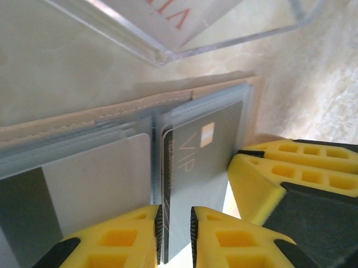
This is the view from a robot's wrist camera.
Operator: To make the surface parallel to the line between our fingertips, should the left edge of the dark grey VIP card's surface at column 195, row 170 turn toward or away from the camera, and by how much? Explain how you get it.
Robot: Normal (right, down, forward): [0.73, 0.32, -0.61]
Line between the fingertips: [1.00, 0.01, 0.01]
Result: turn it away from the camera by 46°
